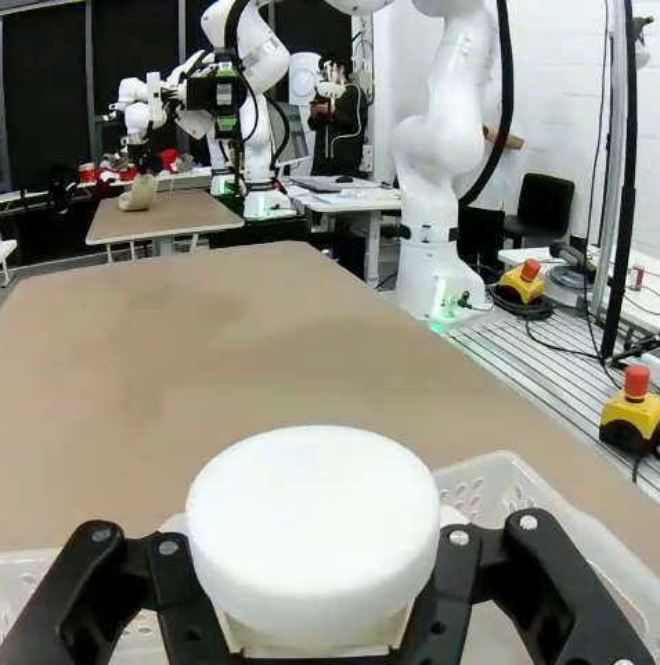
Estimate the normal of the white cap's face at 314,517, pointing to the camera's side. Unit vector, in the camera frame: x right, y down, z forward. x=-0.04, y=-0.90, z=-0.44
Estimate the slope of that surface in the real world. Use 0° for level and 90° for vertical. 4 degrees
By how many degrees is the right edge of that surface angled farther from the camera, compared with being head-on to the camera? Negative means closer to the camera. -5
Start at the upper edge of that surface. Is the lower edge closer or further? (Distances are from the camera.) closer
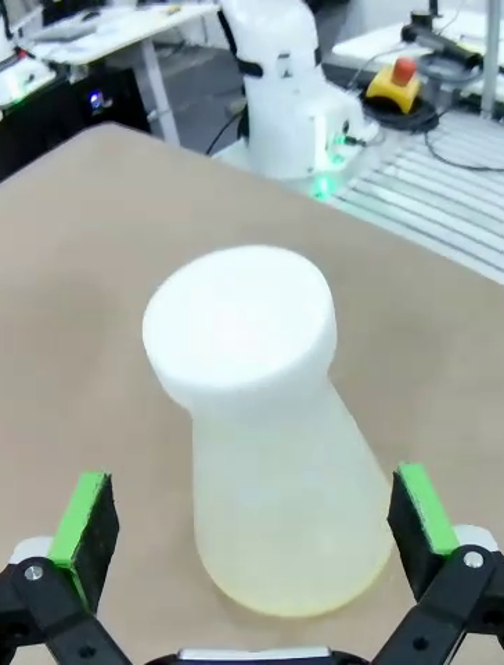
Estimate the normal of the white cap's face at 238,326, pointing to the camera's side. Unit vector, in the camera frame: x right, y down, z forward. x=-0.14, y=-0.65, z=-0.75
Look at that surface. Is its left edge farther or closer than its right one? farther
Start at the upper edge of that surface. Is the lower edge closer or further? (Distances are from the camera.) closer
